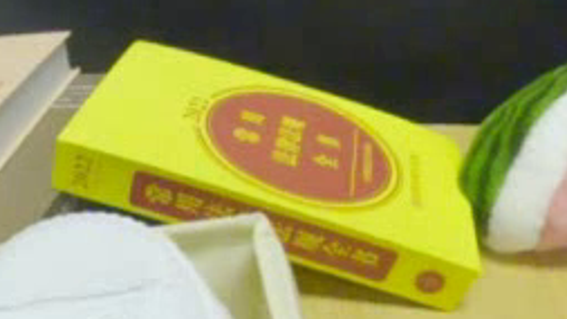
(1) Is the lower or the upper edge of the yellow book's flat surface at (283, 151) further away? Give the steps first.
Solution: Normal (right, down, forward): [0.30, -0.77, -0.56]
Result: the upper edge
